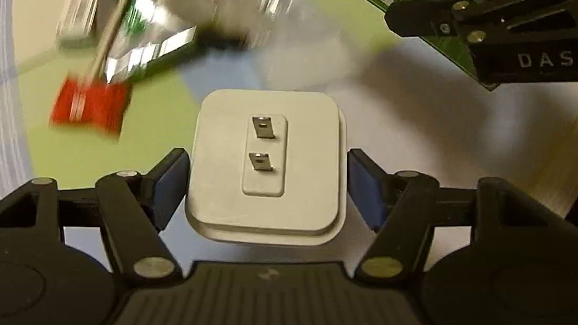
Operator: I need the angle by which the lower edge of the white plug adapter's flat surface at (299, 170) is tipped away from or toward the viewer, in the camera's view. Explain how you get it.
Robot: Normal (right, down, forward): [-0.01, -0.36, -0.93]
Result: 20° toward
